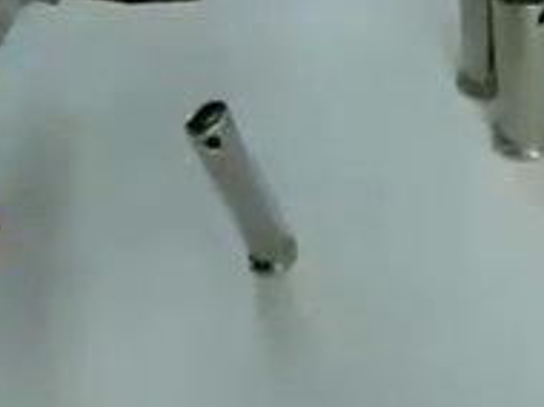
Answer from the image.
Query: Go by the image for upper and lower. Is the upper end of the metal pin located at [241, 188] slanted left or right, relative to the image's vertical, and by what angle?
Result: 27 degrees left.
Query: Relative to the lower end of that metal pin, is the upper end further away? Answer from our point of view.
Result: No.
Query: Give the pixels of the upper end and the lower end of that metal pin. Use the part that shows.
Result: [201, 106] and [284, 269]
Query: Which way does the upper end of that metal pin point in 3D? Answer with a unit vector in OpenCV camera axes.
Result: [-0.34, -0.65, -0.68]
